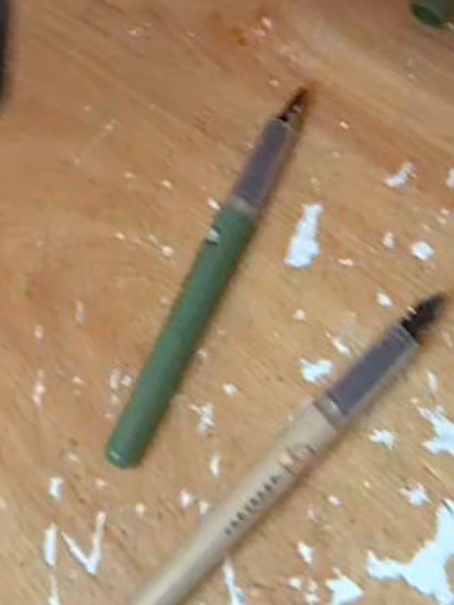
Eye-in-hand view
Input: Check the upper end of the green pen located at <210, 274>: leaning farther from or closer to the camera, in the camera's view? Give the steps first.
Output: Ends: upper <302, 88>; lower <116, 466>
Axis, lower to upper (right, down, forward): x=0.46, y=-0.88, z=0.12
Result: Farther from the camera
